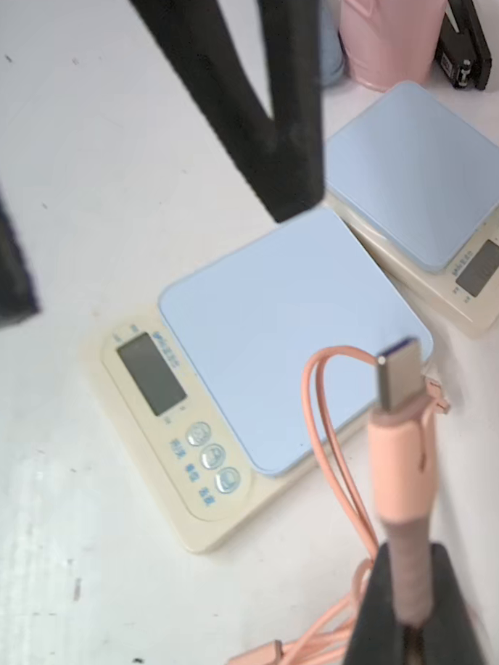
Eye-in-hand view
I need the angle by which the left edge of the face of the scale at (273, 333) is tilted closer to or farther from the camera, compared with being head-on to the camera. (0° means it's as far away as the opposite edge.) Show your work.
Normal (right, down, forward): x=-0.11, y=-0.40, z=-0.91
Result: Farther by 4°
